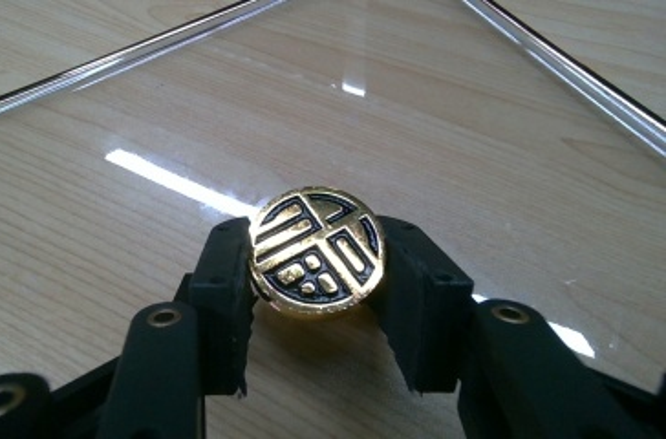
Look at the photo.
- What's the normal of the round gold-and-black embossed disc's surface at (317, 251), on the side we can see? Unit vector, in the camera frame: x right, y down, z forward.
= x=0.02, y=-0.47, z=-0.88
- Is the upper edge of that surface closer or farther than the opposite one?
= Farther.
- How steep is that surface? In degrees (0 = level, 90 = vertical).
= 4°.
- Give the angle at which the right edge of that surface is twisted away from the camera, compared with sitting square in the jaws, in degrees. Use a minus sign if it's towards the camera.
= -6
